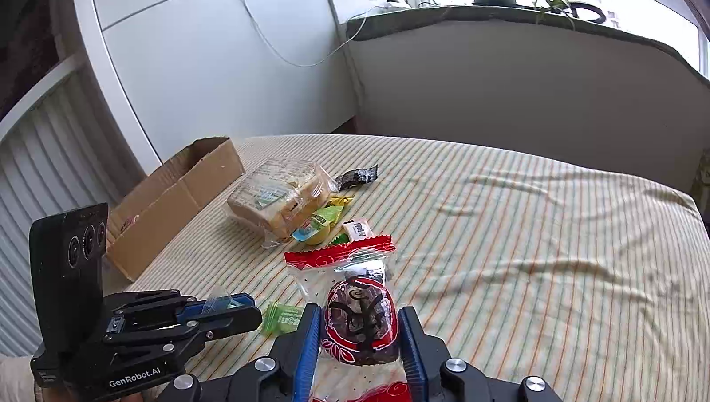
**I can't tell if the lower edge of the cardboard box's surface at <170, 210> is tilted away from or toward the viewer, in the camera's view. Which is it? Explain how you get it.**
Normal (right, down, forward): x=0.84, y=0.23, z=-0.49
Result: away

